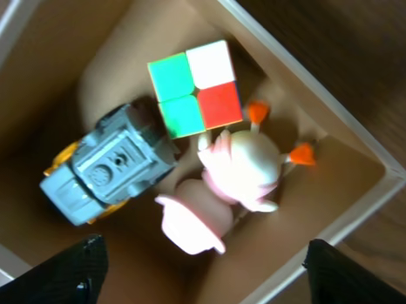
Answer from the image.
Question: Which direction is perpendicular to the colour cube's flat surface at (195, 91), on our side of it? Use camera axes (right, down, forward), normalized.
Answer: (-0.04, 0.27, -0.96)

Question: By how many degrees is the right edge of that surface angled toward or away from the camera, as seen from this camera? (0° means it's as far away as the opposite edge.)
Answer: Toward the camera by 4 deg.

